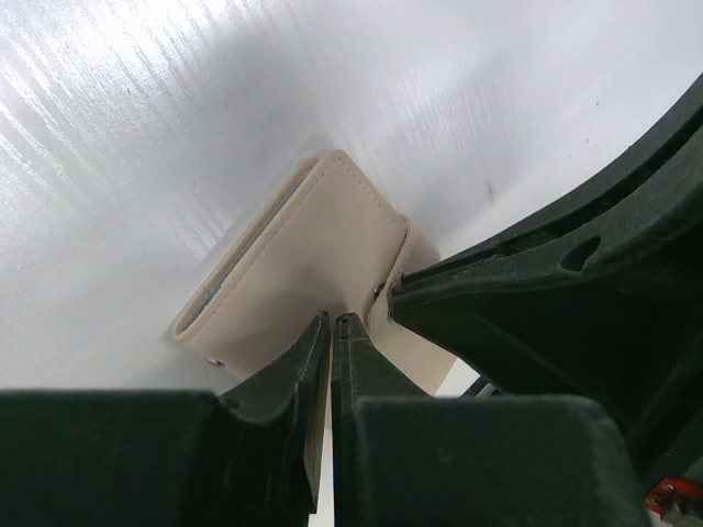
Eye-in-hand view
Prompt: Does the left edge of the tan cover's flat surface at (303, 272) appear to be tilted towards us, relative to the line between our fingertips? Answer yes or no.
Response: Yes.

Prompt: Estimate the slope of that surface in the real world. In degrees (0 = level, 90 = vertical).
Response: 2°.

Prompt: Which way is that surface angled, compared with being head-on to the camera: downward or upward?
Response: Down.

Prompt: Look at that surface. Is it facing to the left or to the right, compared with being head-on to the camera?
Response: Right.

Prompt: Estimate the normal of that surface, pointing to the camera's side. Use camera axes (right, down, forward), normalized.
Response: x=0.52, y=0.17, z=-0.84

